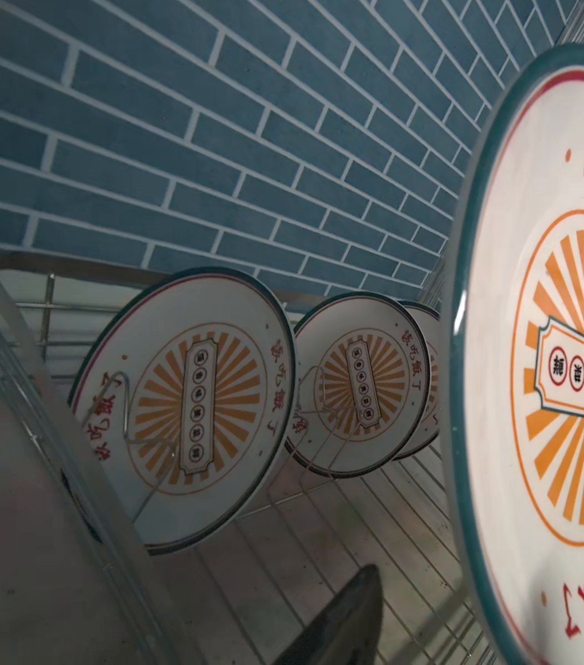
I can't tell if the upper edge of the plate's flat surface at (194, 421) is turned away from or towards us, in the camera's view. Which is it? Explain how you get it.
Normal (right, down, forward): [-0.62, -0.30, -0.73]
Result: away from us

